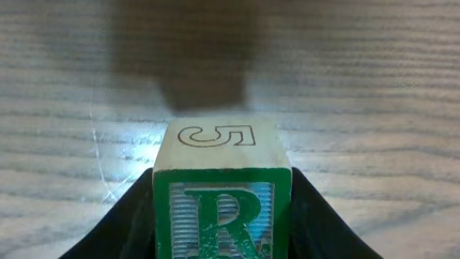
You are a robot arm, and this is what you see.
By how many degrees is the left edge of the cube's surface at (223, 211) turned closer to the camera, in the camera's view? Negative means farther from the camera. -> 3
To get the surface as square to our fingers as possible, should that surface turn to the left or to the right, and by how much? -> turn it 2 degrees left
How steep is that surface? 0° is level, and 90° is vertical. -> 5 degrees
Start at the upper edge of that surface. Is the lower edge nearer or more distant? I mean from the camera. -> more distant
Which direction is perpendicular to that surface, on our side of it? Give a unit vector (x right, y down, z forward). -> x=0.07, y=0.30, z=-0.95
